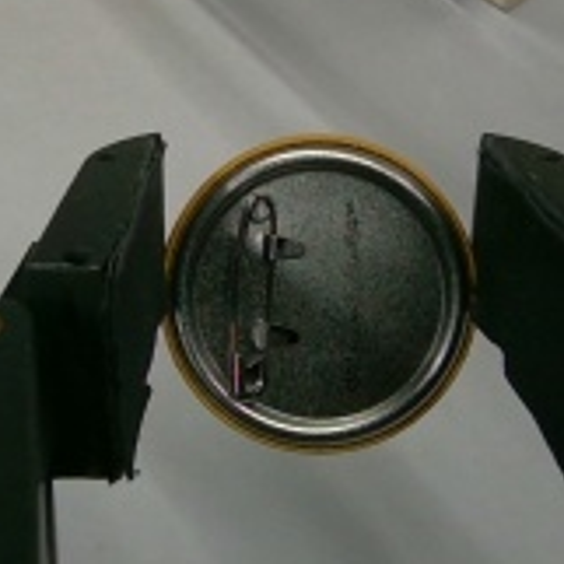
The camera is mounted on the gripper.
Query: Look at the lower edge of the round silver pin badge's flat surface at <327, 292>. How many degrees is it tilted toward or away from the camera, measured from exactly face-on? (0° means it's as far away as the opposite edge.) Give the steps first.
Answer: Normal (right, down, forward): [0.09, 0.06, -0.99]
Result: 4 degrees away
